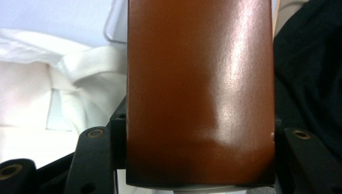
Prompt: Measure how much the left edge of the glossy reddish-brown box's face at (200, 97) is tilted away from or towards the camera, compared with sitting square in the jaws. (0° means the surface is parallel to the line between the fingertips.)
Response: Away from the camera by 3°

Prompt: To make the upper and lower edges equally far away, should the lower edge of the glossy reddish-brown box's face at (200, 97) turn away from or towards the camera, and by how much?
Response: Turn it away from the camera by 2°

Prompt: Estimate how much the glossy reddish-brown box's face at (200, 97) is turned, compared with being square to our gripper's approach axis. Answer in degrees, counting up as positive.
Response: 19

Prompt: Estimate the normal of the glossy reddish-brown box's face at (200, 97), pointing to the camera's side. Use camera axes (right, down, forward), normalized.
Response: [-0.05, -0.03, -1.00]

